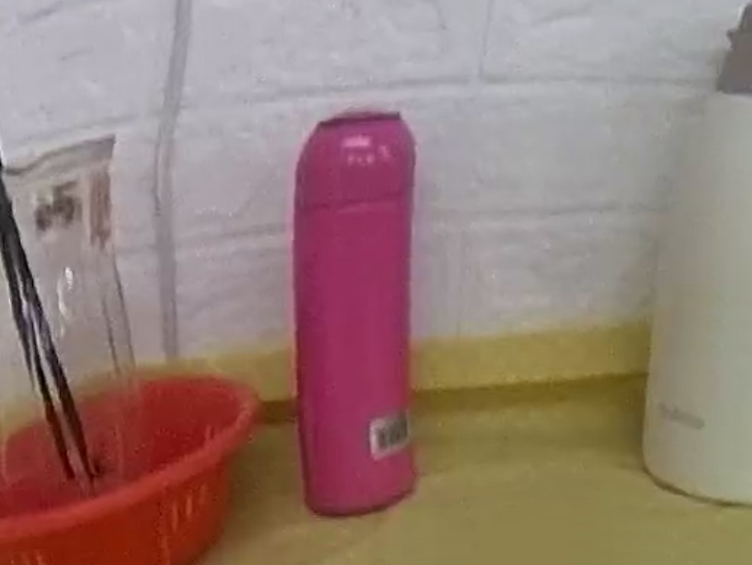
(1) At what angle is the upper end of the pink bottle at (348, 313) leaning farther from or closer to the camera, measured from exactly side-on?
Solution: closer to the camera by 11 degrees
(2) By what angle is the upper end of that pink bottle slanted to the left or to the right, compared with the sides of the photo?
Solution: 0 degrees
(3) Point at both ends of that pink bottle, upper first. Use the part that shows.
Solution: (357, 110) and (358, 516)
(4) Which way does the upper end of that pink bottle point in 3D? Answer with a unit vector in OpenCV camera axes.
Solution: [-0.05, -0.99, -0.16]
